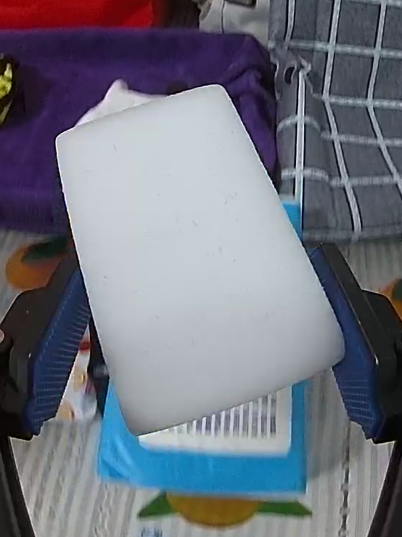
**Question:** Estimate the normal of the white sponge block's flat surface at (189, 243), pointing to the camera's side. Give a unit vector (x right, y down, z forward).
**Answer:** [-0.08, -0.38, -0.92]

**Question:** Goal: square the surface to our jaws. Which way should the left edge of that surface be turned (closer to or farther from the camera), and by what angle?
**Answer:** Turn it closer to the camera by 5 deg

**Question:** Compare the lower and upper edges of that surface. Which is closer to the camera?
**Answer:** The lower edge

